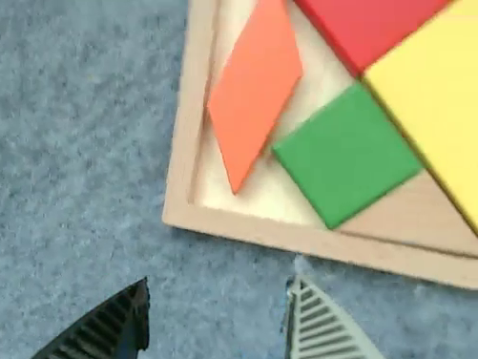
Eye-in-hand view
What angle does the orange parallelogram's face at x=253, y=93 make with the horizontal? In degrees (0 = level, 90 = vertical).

2 degrees.

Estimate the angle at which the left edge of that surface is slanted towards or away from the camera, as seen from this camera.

7 degrees away.

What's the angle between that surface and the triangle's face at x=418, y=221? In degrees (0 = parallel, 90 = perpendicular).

1 degree.

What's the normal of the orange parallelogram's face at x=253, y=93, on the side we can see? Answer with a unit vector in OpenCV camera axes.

(-0.14, -0.03, -0.99)

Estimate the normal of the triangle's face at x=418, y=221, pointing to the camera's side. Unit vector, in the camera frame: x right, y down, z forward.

(-0.13, -0.02, -0.99)

